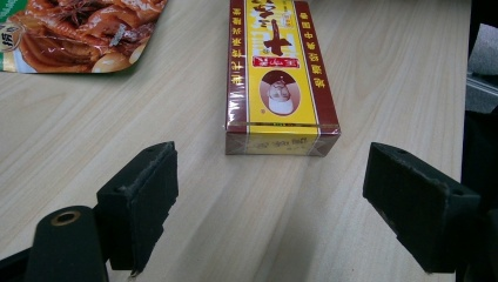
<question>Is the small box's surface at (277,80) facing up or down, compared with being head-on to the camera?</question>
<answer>up</answer>
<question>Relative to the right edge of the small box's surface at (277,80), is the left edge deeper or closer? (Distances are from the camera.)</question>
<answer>closer</answer>
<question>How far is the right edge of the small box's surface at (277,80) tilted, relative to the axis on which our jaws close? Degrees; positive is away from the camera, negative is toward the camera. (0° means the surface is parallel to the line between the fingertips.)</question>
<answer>4</answer>
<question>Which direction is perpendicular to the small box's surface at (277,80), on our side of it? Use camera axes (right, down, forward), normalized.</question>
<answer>x=0.08, y=-0.52, z=-0.85</answer>
